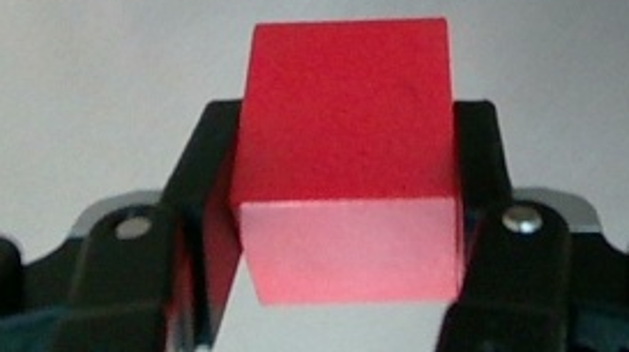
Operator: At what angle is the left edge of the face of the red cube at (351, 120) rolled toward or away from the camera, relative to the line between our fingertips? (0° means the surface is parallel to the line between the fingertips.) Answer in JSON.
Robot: {"direction": "away", "degrees": 2}
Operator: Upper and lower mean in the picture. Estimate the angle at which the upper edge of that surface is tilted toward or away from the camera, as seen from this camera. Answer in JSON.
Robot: {"direction": "away", "degrees": 36}
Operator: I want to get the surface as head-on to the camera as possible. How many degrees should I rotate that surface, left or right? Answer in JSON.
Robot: {"turn": "right", "degrees": 7}
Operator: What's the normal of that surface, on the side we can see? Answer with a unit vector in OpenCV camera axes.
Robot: [-0.12, -0.54, -0.83]
